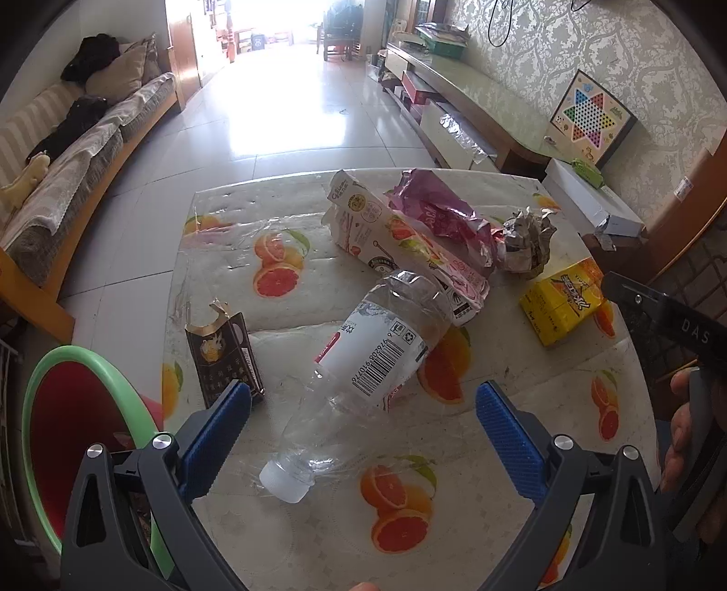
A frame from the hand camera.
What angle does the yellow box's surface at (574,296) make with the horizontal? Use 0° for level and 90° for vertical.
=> 3 degrees.
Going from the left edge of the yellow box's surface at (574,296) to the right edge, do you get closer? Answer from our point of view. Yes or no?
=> No.
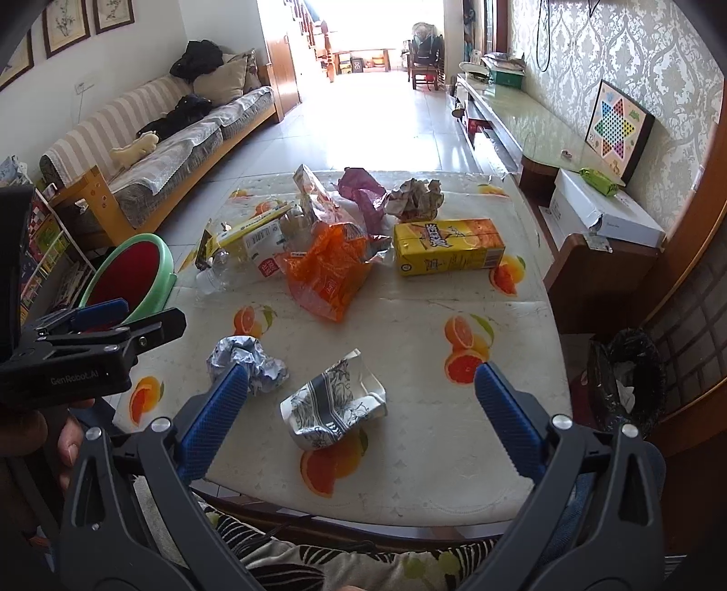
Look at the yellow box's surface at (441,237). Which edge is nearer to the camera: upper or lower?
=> Lower.
